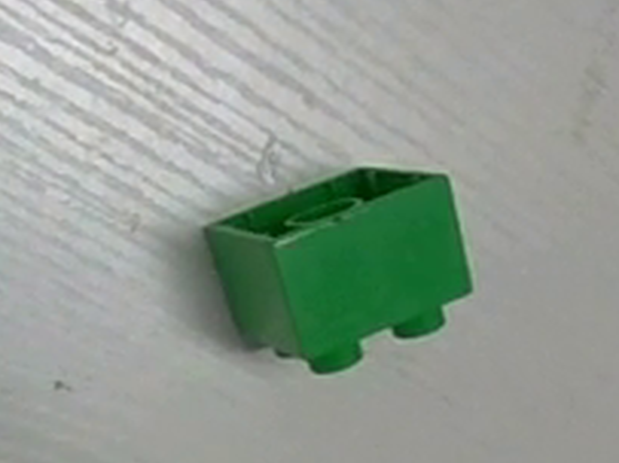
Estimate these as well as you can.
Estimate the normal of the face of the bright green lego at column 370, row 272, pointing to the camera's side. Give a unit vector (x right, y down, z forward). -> x=0.38, y=0.04, z=-0.92
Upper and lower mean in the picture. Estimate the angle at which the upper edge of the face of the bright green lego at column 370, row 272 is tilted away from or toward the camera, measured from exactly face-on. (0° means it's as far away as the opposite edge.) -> toward by 5°
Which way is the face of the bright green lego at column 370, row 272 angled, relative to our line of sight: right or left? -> right
